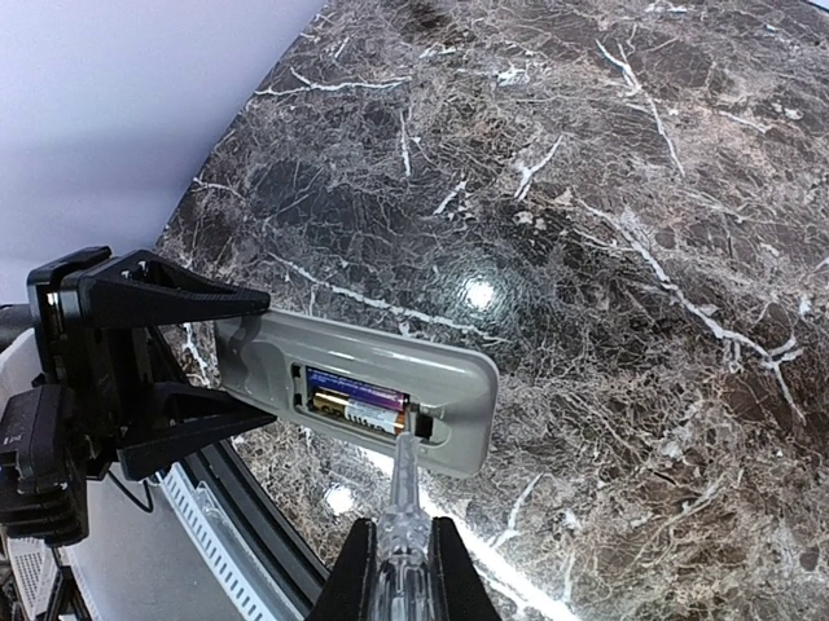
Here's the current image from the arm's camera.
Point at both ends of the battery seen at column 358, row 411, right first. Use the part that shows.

column 404, row 426 and column 312, row 395

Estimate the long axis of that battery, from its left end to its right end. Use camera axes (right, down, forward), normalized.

x=0.91, y=0.19, z=-0.37

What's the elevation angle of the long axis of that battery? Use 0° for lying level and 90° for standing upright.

8 degrees

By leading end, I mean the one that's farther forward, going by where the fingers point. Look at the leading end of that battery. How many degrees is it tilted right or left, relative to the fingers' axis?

64 degrees left

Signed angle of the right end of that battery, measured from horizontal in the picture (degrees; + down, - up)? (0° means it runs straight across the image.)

18

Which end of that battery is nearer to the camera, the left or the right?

The right end

